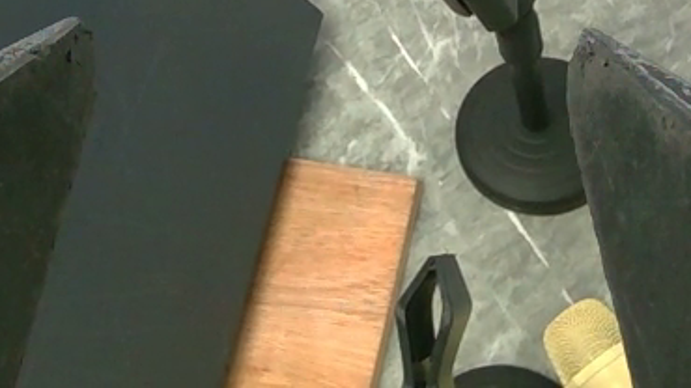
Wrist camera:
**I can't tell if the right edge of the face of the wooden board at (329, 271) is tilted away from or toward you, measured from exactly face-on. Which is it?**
Toward

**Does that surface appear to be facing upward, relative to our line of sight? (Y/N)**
Y

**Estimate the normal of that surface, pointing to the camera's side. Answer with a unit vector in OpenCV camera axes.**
(-0.25, -0.37, -0.90)

